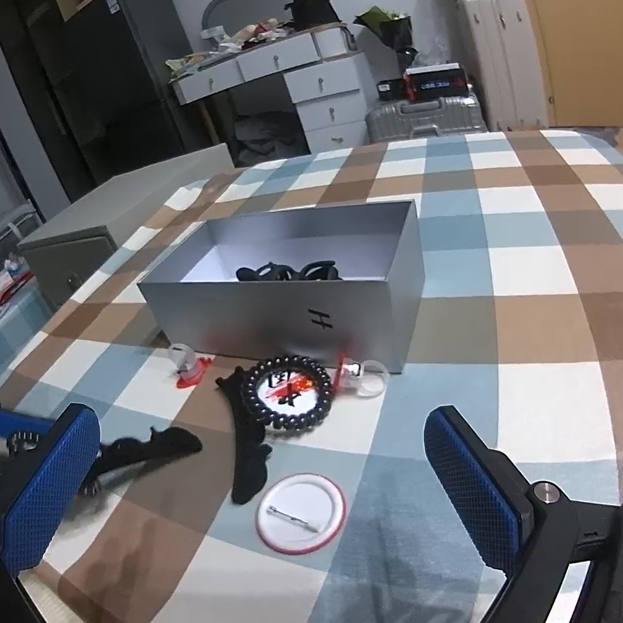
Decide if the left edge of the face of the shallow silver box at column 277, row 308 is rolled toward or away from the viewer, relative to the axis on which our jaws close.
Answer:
away
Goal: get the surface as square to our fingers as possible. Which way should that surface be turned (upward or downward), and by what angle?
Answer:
turn it 26 degrees up
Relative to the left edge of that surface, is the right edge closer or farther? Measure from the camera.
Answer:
closer
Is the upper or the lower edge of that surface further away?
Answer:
lower
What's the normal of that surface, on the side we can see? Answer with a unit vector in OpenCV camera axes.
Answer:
x=-0.36, y=0.62, z=-0.70
